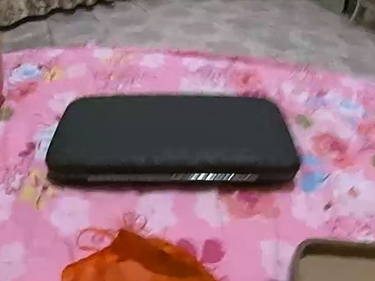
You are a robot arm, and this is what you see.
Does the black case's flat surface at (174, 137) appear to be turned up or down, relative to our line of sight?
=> up
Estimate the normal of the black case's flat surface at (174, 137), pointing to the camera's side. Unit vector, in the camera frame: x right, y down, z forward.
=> (0.02, -0.76, -0.65)
